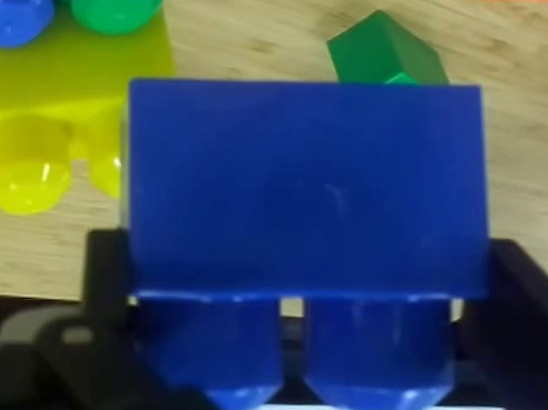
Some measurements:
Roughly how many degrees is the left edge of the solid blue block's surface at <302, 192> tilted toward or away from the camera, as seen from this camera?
toward by 14 degrees

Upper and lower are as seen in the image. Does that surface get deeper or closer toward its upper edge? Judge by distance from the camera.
deeper

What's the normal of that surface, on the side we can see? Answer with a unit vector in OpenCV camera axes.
x=0.20, y=-0.21, z=-0.96

